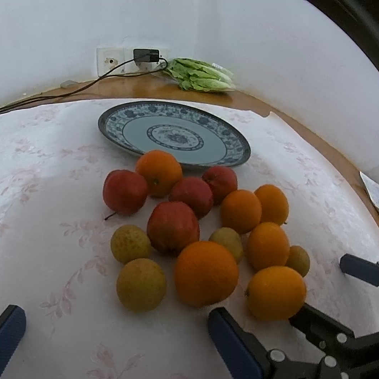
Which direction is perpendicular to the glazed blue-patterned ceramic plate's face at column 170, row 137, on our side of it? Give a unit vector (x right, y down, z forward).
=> [0.25, -0.75, -0.61]
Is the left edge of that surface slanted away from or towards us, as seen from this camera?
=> towards
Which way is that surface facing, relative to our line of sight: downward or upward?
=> up
